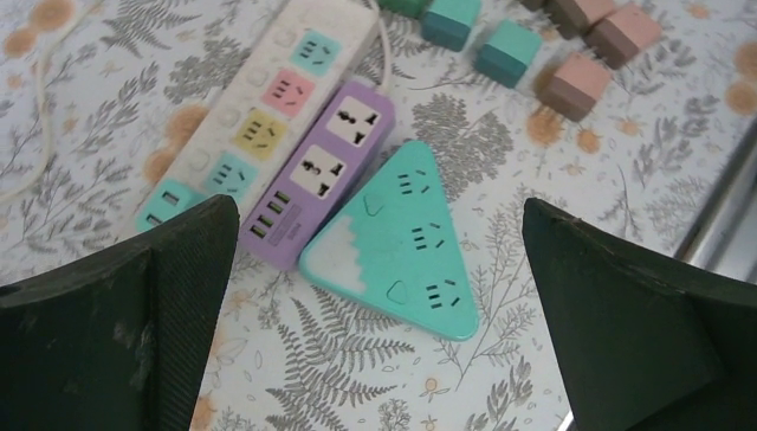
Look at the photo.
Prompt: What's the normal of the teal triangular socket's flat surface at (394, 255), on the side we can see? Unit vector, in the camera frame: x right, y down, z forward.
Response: x=0.17, y=-0.19, z=-0.97

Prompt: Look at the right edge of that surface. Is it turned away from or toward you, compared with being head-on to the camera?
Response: away

